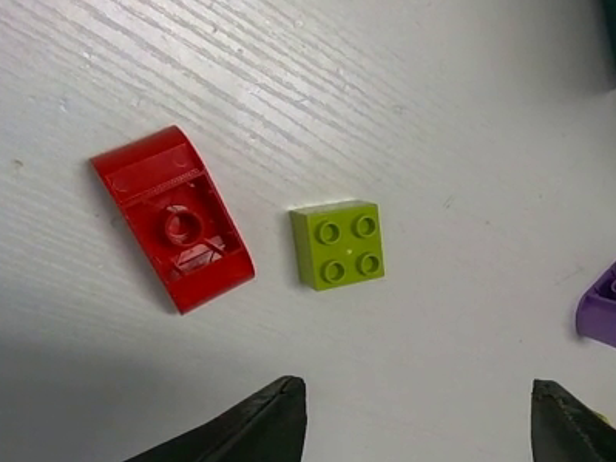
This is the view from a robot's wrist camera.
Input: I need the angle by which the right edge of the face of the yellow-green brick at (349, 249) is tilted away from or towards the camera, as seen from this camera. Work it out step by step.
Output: Normal (right, down, forward): x=0.33, y=0.12, z=-0.94
Result: away by 23°
